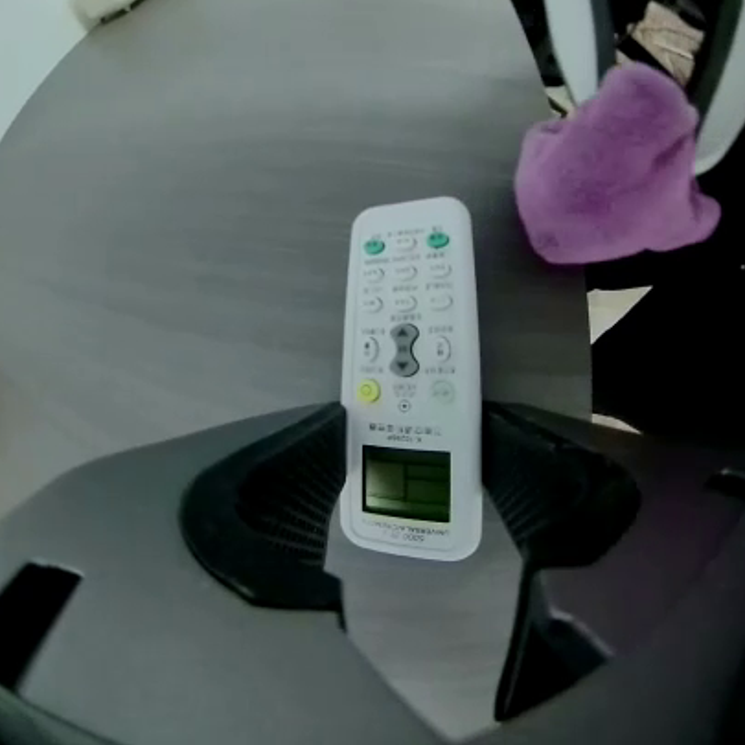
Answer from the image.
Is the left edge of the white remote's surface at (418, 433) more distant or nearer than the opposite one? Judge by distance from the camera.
more distant
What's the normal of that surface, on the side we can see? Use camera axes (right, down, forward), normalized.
[-0.38, 0.02, -0.93]
